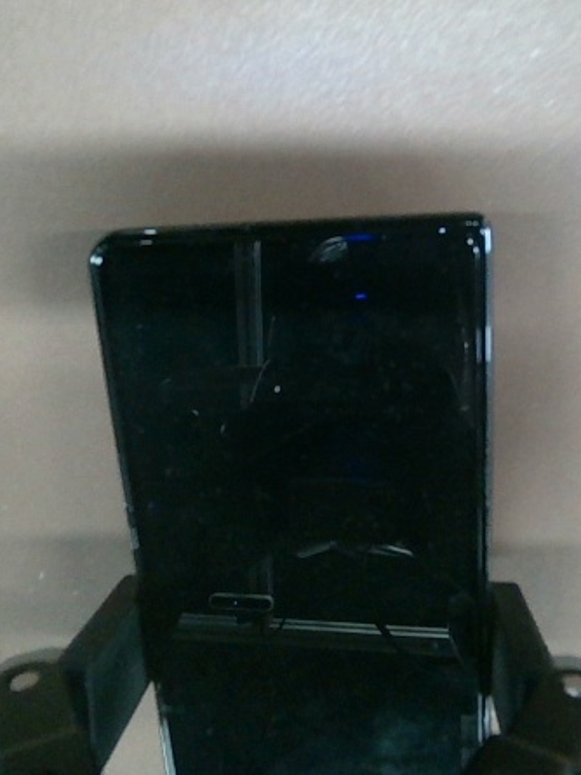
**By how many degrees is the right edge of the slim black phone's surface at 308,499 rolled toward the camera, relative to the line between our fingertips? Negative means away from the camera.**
5

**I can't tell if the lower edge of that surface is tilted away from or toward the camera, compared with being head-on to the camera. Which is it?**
Away

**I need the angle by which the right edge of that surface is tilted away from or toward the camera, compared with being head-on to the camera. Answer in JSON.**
{"direction": "toward", "degrees": 10}

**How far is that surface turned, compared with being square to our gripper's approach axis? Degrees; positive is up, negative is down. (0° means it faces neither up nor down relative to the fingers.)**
-10

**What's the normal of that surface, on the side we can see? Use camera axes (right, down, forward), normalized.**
[-0.18, 0.32, -0.93]

